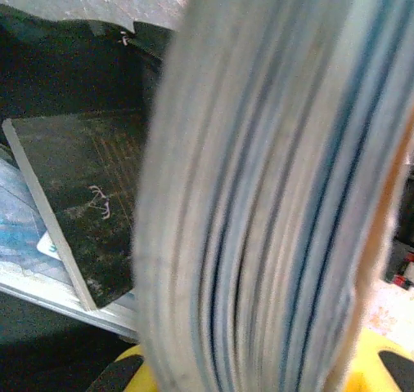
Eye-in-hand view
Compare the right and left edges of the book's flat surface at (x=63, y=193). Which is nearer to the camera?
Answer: left
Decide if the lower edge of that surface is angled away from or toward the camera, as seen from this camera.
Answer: toward
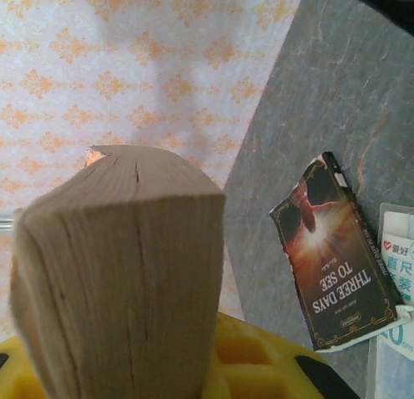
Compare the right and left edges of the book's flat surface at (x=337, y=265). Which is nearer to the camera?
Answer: right
